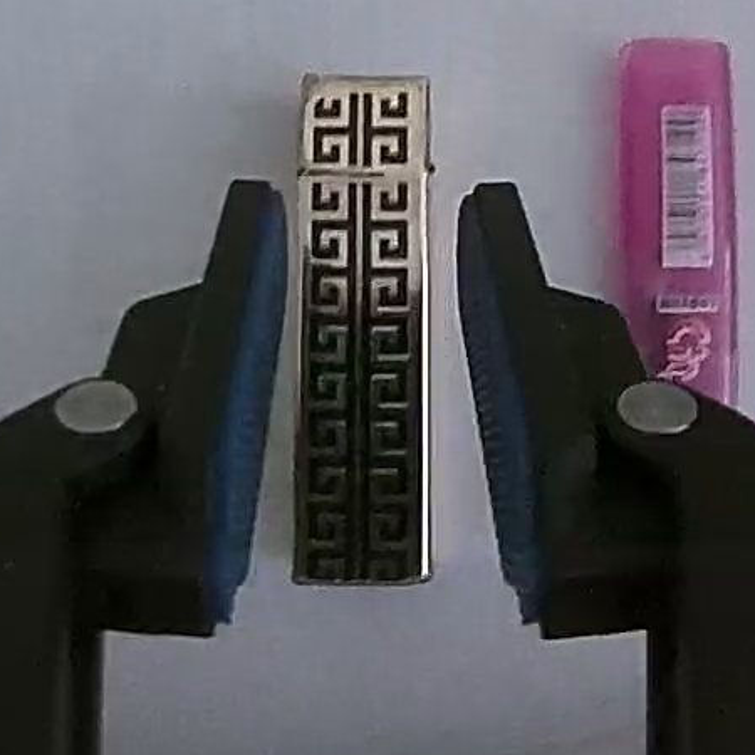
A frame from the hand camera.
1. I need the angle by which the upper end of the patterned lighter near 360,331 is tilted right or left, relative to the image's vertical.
Right by 1 deg.
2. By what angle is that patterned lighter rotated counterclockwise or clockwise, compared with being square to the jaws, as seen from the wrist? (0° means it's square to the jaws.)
Clockwise by 1 deg.
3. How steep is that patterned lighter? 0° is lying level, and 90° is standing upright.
1 deg.
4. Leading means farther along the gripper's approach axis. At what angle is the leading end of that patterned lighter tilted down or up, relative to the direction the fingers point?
Up by 52 deg.
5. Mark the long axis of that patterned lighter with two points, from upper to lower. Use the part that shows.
363,75 and 356,584
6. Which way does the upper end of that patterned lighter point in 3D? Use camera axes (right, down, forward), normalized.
(0.01, -1.00, -0.02)
